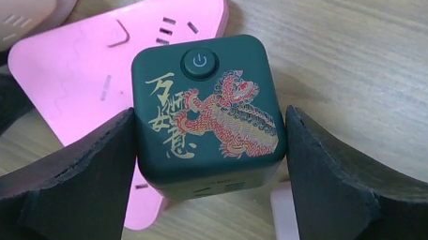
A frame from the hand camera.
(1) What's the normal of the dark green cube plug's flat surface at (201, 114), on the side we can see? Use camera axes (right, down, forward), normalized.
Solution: x=0.01, y=-0.31, z=-0.95
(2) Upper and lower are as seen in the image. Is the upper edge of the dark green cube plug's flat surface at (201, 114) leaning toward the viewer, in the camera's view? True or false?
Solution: false
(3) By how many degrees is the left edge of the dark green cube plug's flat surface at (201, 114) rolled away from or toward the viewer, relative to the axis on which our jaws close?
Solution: 3° toward
